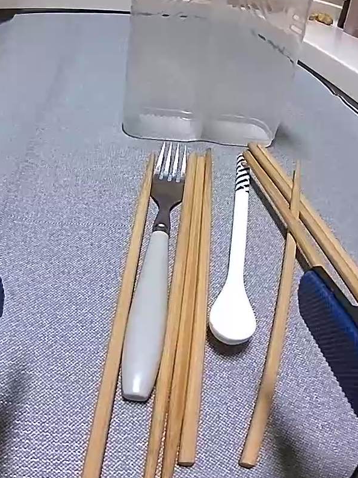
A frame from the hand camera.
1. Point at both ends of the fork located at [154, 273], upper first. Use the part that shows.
[175, 143] and [132, 400]
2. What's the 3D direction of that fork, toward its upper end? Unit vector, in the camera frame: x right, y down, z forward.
[0.07, -0.68, 0.73]
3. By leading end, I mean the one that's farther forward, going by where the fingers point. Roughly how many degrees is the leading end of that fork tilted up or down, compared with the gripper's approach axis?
17 deg up
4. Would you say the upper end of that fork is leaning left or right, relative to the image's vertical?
Right
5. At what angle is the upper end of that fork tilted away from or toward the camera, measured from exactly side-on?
48 deg away
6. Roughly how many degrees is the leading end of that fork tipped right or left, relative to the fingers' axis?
8 deg right
